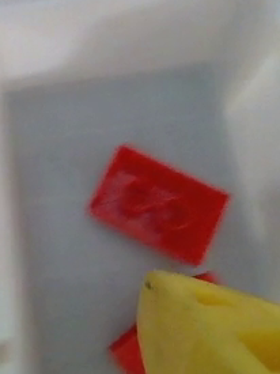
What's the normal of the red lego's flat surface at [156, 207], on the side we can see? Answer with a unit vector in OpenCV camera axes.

(-0.07, -0.07, -0.99)

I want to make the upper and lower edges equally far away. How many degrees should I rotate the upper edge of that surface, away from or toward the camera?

Turn it toward the camera by 2 deg.

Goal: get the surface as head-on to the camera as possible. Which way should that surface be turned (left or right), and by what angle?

Turn it right by 2 deg.

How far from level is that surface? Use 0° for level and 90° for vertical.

13 deg.

